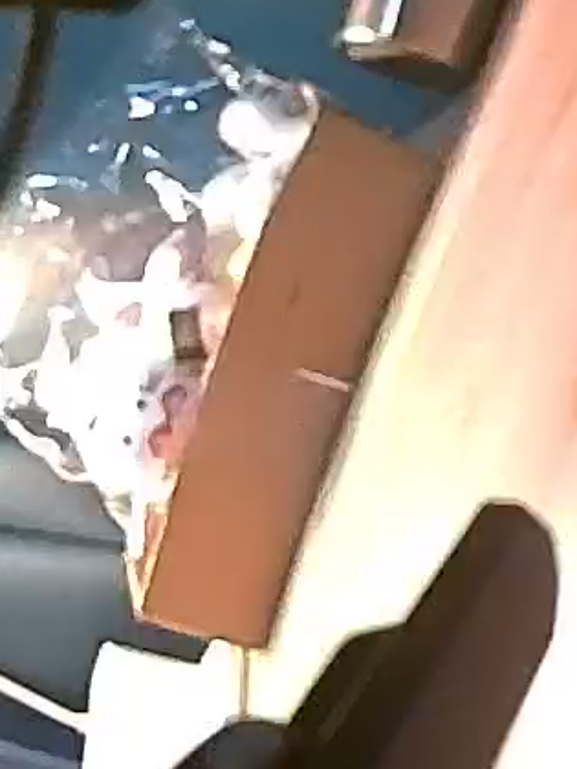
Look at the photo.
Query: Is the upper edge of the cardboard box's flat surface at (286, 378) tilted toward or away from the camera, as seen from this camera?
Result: Toward
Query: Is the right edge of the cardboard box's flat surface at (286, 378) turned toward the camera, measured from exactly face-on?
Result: No
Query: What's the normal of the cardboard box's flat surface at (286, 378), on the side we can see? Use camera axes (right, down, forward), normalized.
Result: x=0.16, y=0.31, z=-0.94
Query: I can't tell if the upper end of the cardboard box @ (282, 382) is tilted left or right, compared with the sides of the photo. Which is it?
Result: Right
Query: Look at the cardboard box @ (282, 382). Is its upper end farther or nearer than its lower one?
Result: Nearer
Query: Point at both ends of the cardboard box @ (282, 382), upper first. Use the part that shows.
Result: (386, 127) and (199, 643)
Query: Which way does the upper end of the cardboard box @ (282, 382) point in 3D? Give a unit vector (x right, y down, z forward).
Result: x=0.36, y=-0.90, z=-0.24
